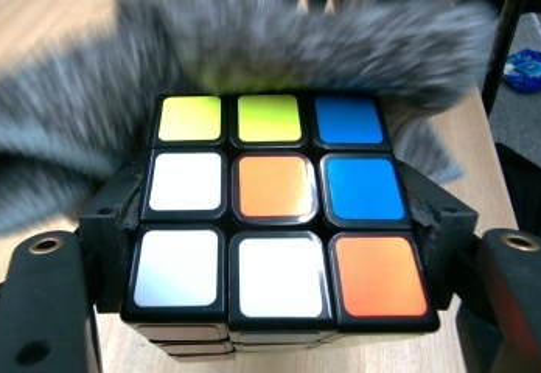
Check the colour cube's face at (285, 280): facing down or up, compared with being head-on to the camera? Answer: up
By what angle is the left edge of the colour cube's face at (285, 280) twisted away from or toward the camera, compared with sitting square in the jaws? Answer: away by 2°
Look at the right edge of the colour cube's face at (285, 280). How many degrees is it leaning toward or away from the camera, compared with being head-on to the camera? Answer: away by 5°
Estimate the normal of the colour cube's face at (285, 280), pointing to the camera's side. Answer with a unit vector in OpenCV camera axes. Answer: (0.04, -0.52, -0.86)
